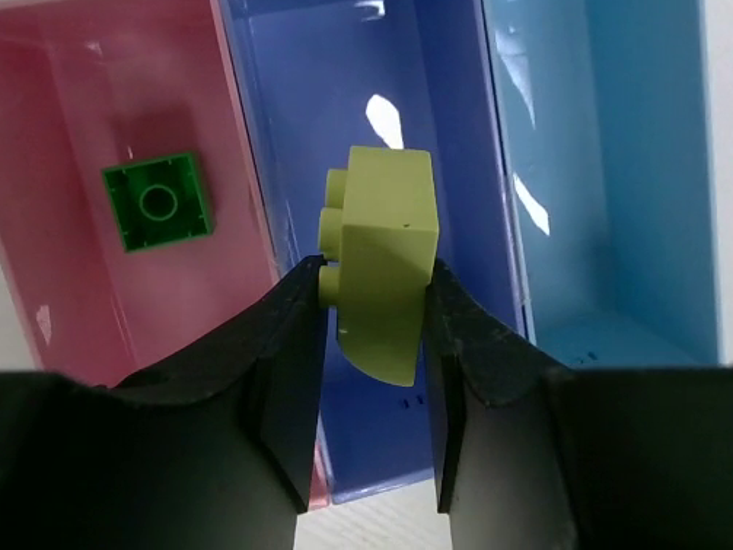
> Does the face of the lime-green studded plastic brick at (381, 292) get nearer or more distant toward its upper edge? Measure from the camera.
nearer
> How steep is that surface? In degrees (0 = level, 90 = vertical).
21°
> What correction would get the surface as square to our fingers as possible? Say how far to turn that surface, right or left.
turn it left by 2°
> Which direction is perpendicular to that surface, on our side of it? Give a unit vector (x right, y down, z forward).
(-0.01, 0.57, -0.82)
